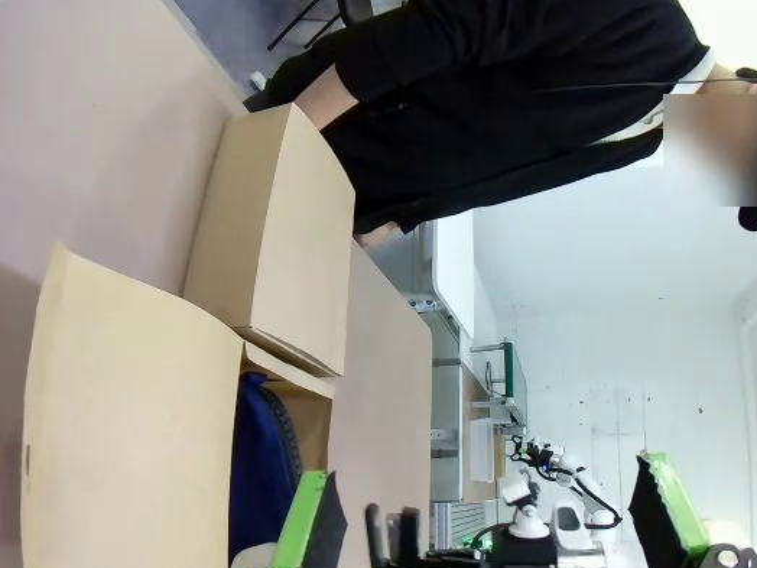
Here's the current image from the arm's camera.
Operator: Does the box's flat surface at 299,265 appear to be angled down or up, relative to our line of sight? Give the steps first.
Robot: Normal (right, down, forward): x=0.93, y=-0.09, z=-0.36
Result: up
